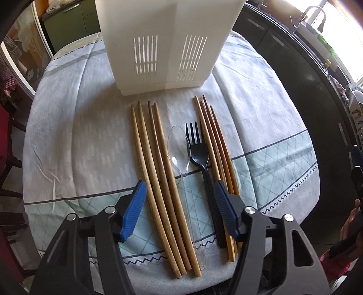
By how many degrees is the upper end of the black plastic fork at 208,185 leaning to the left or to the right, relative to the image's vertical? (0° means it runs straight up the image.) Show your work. Ends: upper 190,122; lower 223,248
Result: left by 15 degrees
